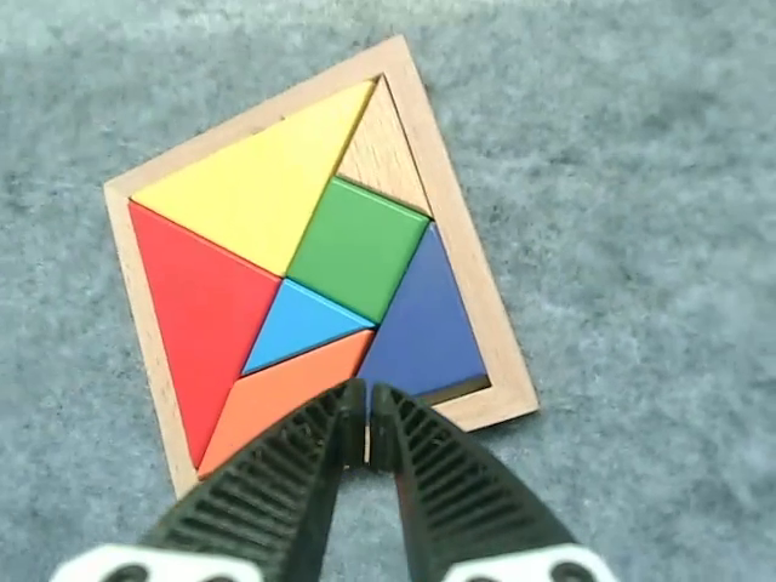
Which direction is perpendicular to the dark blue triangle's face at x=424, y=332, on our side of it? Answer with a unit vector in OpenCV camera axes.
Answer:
x=-0.30, y=-0.11, z=-0.95
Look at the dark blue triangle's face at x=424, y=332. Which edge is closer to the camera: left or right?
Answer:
Right
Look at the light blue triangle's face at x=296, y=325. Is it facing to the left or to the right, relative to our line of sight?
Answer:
Left
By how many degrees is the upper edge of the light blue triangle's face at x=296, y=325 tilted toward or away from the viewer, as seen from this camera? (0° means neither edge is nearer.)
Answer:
Away by 2 degrees
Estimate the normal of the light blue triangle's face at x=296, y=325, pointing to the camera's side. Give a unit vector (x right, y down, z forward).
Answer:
x=-0.31, y=-0.08, z=-0.95
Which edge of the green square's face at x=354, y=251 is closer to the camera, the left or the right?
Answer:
Right
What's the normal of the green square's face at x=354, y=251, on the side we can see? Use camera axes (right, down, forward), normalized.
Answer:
x=-0.29, y=-0.10, z=-0.95
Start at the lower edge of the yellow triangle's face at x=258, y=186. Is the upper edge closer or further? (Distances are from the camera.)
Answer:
Further
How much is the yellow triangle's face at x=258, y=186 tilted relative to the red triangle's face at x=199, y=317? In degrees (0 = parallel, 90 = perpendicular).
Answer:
1 degree
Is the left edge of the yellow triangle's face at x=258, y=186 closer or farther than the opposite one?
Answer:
Farther
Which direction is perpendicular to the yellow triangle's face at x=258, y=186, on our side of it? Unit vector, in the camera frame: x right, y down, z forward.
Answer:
x=-0.29, y=-0.10, z=-0.95
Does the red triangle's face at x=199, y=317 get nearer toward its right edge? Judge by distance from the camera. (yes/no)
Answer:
Yes
